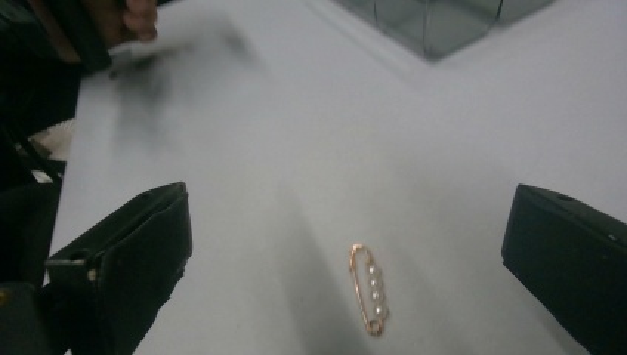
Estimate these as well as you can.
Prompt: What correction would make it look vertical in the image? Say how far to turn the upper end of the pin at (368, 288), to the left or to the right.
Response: Turn it right by 12°

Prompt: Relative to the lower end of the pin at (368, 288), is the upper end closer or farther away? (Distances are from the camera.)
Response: Farther away

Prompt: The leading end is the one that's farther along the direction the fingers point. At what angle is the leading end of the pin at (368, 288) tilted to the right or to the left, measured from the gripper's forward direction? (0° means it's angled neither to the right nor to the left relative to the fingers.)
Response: Left by 7°

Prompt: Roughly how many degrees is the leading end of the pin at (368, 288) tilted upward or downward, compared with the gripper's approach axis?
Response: Up by 31°

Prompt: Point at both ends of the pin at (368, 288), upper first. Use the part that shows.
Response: (358, 243) and (378, 336)

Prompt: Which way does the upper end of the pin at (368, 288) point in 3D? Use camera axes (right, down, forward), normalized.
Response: x=-0.11, y=-0.75, z=0.65

